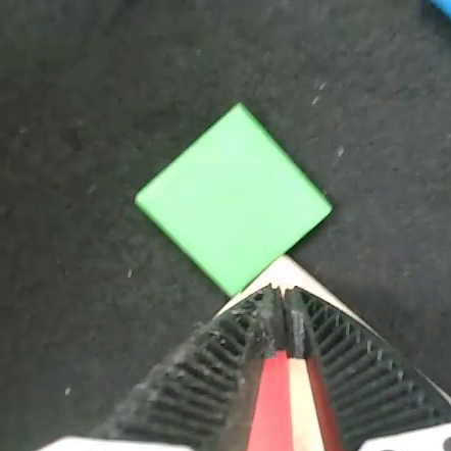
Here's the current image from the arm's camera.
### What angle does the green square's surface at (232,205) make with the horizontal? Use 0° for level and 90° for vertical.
0 deg

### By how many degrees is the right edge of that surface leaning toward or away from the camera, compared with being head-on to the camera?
Toward the camera by 3 deg

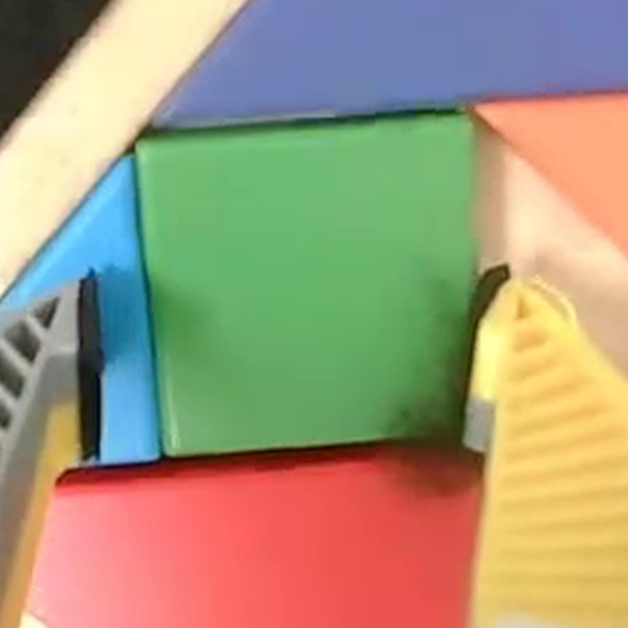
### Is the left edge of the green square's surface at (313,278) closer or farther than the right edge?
Closer

